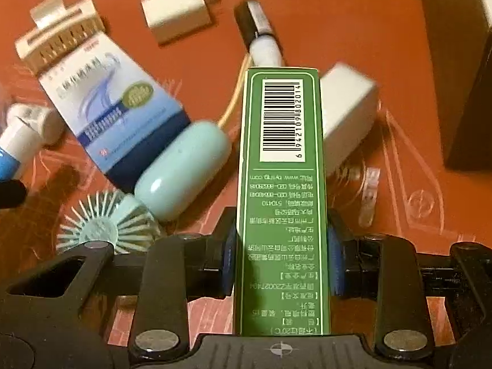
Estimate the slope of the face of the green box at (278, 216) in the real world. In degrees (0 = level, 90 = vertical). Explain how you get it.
Normal (right, down, forward): x=-0.11, y=-0.41, z=-0.91
Up: x=-0.21, y=-0.43, z=-0.88
Result: 6°.
